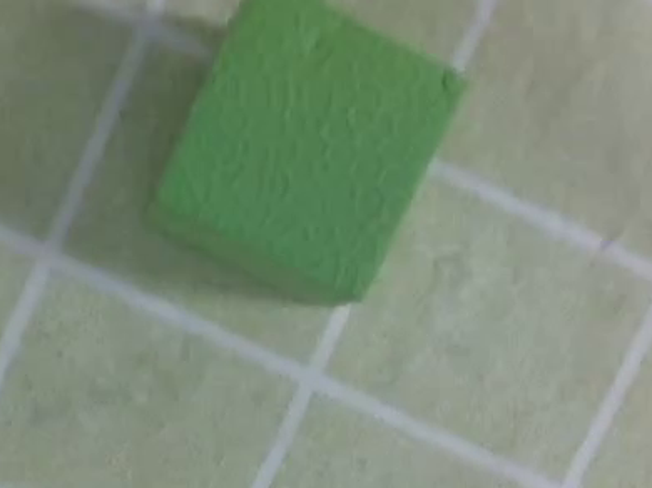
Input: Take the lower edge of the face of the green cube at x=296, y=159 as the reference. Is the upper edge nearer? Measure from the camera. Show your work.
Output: Normal (right, down, forward): (0.17, -0.10, -0.98)
Result: No.
